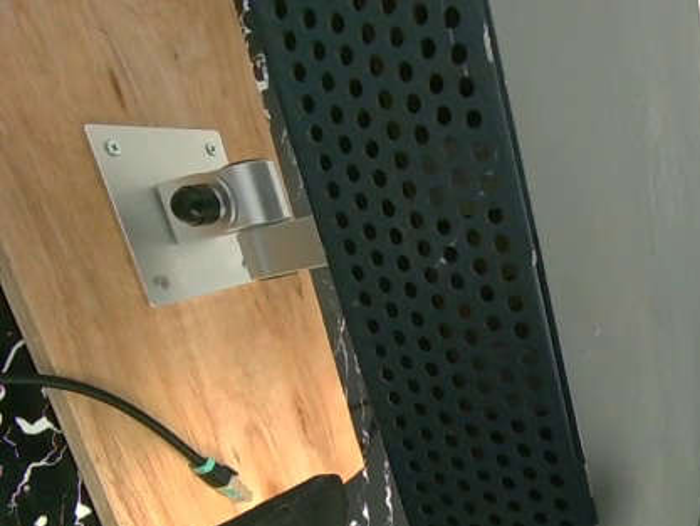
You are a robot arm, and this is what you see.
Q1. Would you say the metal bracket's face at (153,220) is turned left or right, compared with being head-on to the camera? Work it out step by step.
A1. Normal (right, down, forward): [0.81, -0.19, -0.55]
Result: Right.

